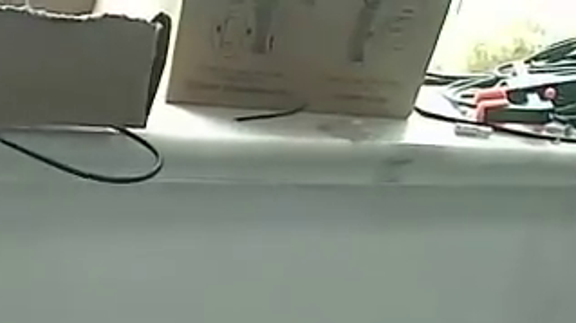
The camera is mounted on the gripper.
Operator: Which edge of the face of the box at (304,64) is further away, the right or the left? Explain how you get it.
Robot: Normal (right, down, forward): x=0.47, y=0.30, z=-0.83
Result: The right edge.
